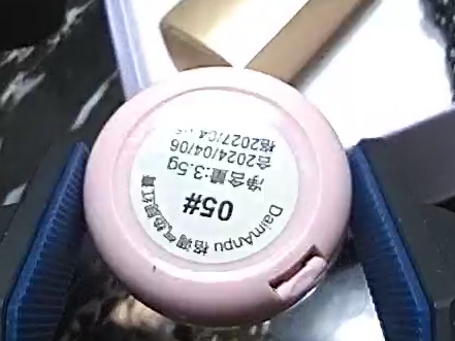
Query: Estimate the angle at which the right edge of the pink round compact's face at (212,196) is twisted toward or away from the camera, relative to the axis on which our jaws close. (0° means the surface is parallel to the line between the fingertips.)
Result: 4° toward
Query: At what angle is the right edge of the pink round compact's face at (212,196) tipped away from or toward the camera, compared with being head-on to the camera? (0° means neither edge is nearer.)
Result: 5° toward
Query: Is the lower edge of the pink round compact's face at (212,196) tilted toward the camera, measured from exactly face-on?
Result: yep
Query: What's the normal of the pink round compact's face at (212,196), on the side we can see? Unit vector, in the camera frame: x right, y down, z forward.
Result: x=-0.05, y=-0.33, z=-0.94
